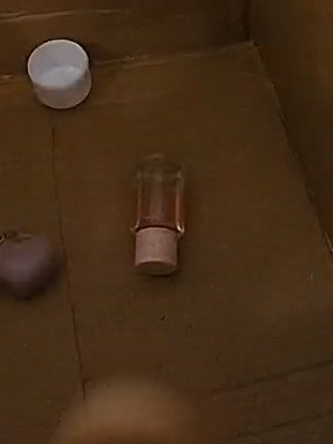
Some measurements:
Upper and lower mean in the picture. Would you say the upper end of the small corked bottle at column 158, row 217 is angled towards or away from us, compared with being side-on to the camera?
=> away from us
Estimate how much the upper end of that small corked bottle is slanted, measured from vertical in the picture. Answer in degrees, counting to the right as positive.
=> 3
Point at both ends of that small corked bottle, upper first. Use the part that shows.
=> column 162, row 158 and column 155, row 276
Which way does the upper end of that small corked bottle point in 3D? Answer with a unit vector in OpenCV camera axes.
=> x=0.03, y=-0.77, z=0.63
